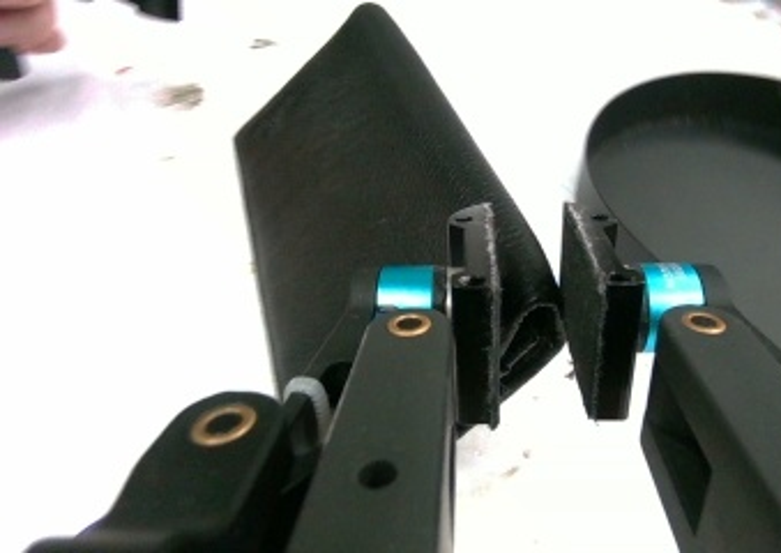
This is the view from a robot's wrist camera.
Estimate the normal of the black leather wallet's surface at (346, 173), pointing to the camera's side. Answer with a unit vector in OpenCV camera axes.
(-0.68, -0.32, -0.65)

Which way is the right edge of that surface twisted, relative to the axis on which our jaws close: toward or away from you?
Toward me.

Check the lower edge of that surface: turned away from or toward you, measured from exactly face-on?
Toward me.

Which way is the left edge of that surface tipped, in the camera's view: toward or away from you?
Away from me.

